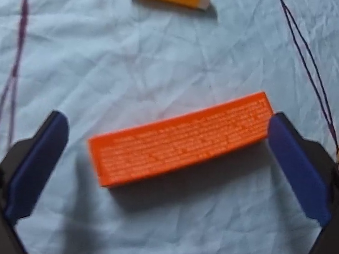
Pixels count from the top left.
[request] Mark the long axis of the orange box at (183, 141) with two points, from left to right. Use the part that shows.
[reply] (93, 162) and (272, 111)
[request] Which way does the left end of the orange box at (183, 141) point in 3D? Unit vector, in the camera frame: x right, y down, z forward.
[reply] x=-0.95, y=0.25, z=-0.19
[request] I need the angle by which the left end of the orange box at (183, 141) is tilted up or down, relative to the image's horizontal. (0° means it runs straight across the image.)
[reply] 16° down
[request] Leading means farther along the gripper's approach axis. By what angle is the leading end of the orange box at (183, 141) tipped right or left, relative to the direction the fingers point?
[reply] 74° right
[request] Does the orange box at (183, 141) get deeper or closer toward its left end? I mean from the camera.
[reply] closer
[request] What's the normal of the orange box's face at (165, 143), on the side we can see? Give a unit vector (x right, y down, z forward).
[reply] x=0.13, y=-0.26, z=-0.96
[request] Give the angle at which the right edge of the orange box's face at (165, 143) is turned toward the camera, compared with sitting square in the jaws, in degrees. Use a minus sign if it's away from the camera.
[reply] -6
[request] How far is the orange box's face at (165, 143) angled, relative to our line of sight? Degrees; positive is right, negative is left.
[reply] 7
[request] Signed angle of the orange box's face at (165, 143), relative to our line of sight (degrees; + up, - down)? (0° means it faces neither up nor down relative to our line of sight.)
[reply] 12
